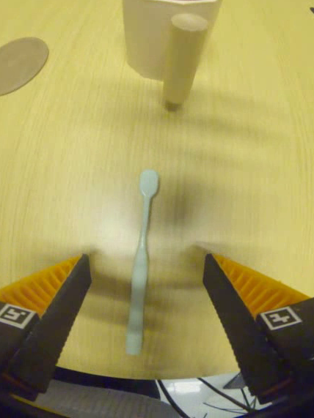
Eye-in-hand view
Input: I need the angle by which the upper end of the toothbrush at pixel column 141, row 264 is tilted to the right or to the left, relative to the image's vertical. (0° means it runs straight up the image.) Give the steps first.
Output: Ends: upper column 150, row 170; lower column 132, row 355
Result: 6° to the right
